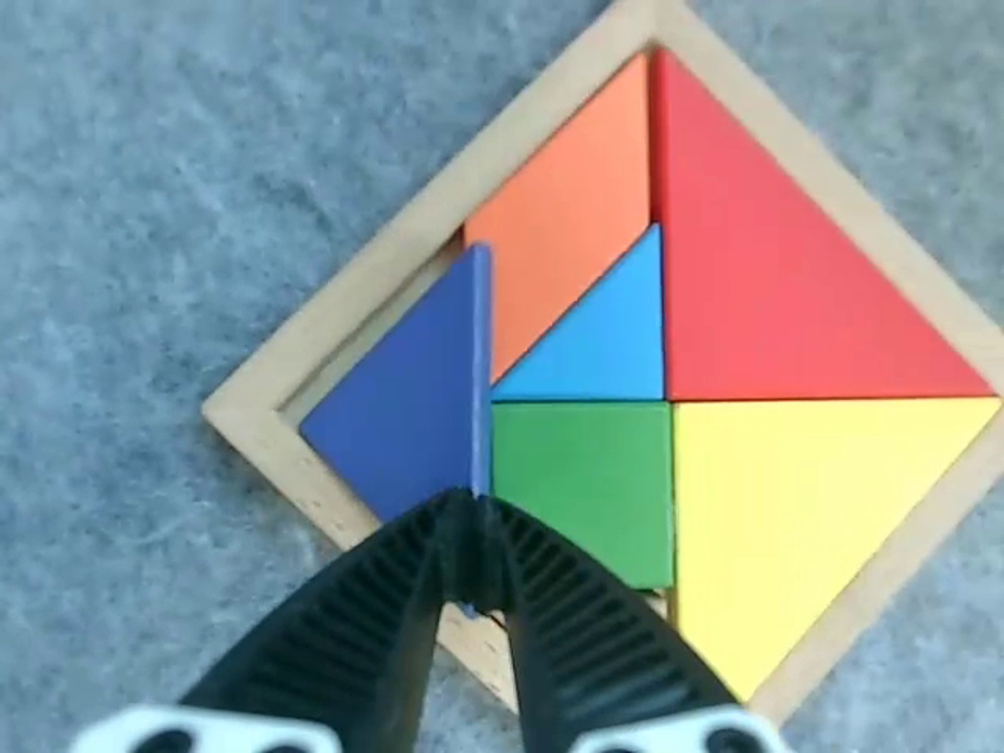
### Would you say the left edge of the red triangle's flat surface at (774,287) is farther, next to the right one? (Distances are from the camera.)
nope

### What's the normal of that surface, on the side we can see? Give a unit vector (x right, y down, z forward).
(0.10, -0.05, -0.99)

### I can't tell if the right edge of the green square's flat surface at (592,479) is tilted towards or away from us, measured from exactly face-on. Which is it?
away

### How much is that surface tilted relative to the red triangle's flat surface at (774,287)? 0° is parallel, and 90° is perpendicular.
2 degrees

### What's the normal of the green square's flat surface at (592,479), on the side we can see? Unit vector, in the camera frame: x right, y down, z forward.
(0.08, -0.02, -1.00)

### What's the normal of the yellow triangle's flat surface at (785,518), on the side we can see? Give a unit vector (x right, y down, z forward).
(0.11, -0.02, -0.99)

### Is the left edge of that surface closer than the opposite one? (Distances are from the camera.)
yep

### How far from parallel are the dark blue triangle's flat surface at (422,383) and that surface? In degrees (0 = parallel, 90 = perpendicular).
32 degrees

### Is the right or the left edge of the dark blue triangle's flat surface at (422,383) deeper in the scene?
left

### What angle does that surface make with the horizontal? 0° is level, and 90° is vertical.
30 degrees

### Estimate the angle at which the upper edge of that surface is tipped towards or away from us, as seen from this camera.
away by 1 degree

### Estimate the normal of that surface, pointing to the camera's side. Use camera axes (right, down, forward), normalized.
(-0.43, -0.03, -0.90)

